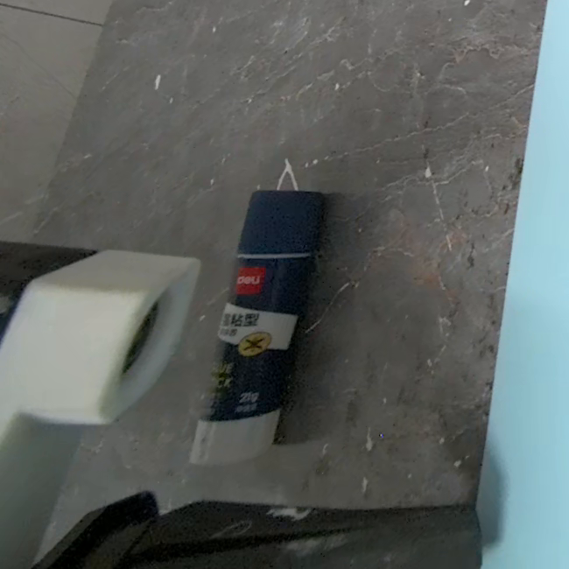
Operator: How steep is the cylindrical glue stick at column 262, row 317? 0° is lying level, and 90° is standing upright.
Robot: 1 degree
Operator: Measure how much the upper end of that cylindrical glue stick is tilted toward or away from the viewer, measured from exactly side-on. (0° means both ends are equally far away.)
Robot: toward the viewer by 6 degrees
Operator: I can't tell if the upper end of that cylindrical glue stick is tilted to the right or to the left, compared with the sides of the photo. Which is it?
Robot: to the right
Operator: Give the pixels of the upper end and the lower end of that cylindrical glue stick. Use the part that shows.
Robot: column 289, row 190 and column 232, row 462
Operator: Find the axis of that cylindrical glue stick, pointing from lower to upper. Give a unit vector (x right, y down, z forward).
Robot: [0.07, -0.99, -0.07]
